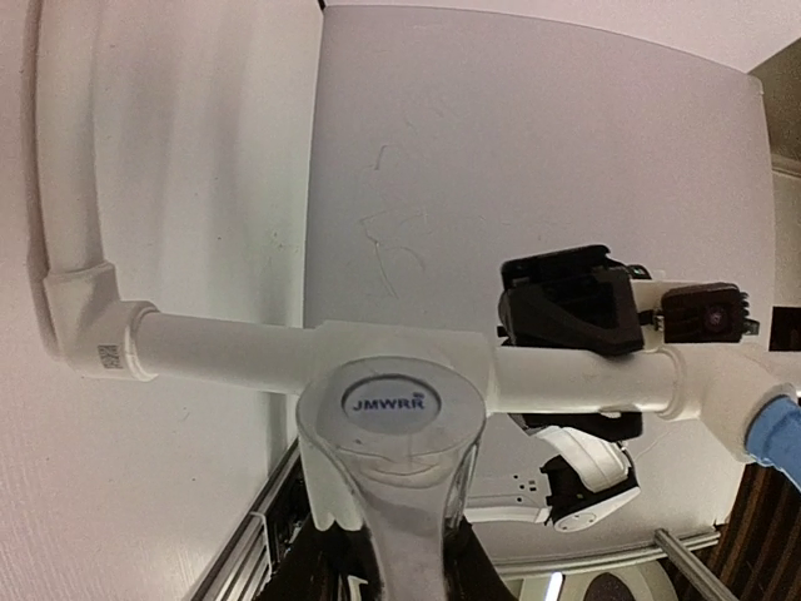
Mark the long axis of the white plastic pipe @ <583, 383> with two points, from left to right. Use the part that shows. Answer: <490, 380> and <676, 384>
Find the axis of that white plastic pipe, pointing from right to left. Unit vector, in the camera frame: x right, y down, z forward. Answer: x=-1.00, y=-0.08, z=-0.03
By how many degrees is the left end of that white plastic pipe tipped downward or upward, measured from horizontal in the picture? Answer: Up by 1°
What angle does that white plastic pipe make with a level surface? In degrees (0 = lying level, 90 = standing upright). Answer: 87°
